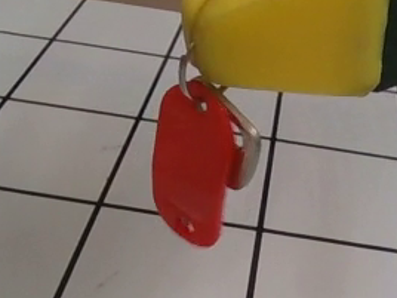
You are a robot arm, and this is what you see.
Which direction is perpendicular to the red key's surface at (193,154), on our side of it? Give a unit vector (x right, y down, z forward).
x=-0.68, y=0.20, z=-0.70
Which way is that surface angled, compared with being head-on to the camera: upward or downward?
downward
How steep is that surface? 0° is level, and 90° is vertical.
79°
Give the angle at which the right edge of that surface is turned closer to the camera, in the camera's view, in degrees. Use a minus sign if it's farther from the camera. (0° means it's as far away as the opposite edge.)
45
